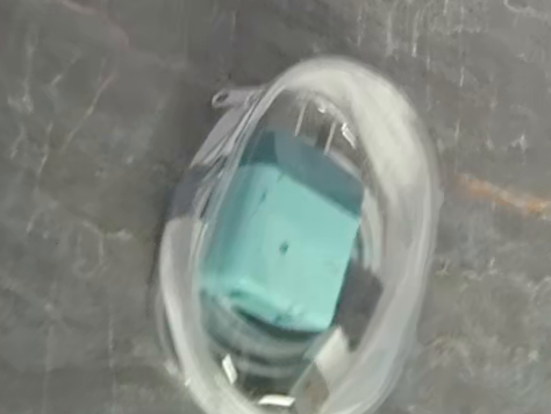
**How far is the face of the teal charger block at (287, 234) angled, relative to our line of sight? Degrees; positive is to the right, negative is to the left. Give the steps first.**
Normal (right, down, forward): x=0.56, y=-0.05, z=-0.83
Result: 35

